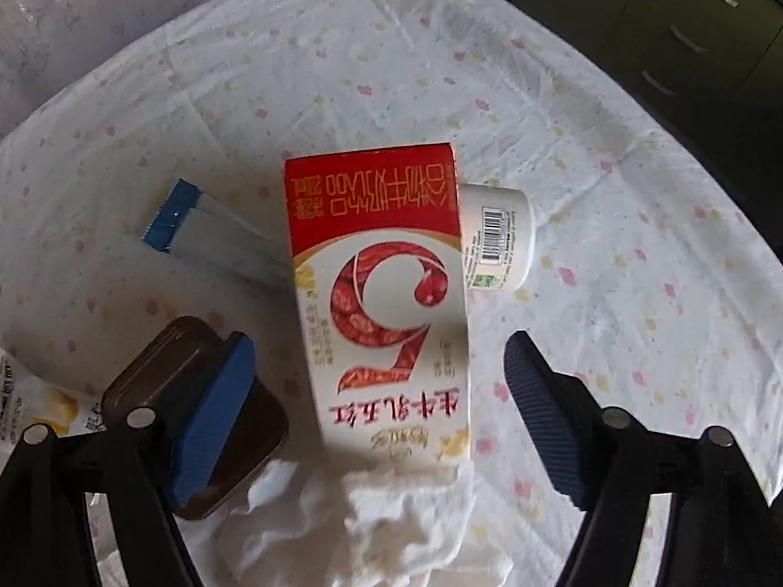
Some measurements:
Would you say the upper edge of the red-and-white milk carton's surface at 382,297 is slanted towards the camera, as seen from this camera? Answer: yes
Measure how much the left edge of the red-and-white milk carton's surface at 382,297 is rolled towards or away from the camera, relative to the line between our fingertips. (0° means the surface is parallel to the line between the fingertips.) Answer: away by 1 degree
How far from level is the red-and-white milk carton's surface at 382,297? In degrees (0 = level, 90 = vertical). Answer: 31 degrees
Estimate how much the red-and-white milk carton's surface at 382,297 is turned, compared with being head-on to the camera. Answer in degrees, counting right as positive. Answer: 0
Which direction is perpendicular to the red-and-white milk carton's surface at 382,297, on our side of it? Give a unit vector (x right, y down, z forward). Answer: [0.02, 0.23, -0.97]
